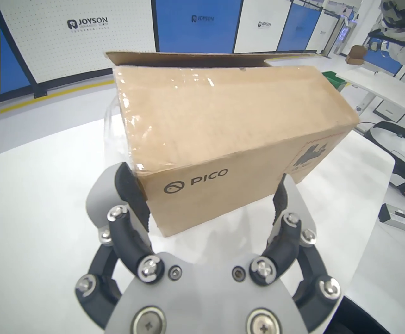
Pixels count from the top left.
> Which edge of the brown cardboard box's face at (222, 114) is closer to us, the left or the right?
left
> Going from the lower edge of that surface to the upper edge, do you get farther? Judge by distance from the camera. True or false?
true
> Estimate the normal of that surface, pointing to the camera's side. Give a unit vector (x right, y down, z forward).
[0.17, -0.40, -0.90]
